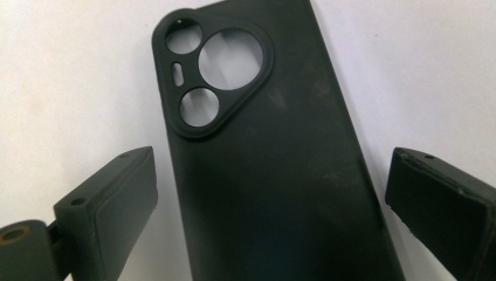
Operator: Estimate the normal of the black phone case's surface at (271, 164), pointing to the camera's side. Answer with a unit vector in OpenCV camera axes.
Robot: x=-0.17, y=-0.16, z=-0.97
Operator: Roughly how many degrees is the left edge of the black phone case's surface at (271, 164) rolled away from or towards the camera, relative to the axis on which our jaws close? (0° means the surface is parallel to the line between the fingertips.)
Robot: away by 10°
